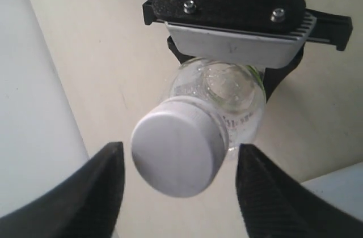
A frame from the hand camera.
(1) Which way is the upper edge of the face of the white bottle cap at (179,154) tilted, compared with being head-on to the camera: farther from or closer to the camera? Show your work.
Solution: Normal (right, down, forward): (-0.42, 0.26, -0.87)
Result: closer to the camera
